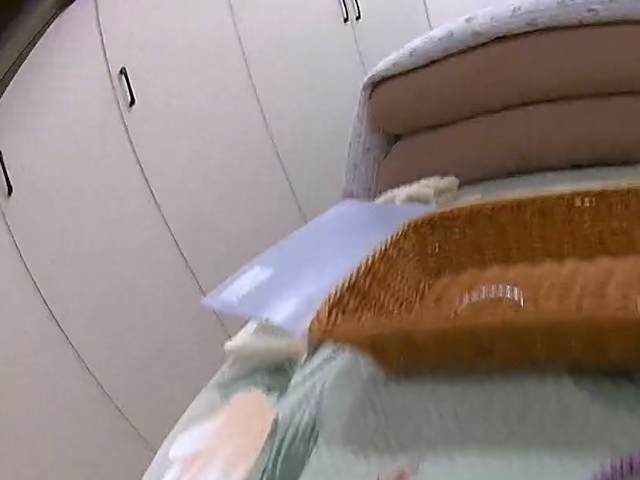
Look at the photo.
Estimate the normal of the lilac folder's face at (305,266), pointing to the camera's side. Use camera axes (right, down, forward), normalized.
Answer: x=-0.22, y=-0.88, z=-0.41
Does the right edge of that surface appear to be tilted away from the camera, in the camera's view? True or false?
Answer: false
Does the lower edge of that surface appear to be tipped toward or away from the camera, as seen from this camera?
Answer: toward
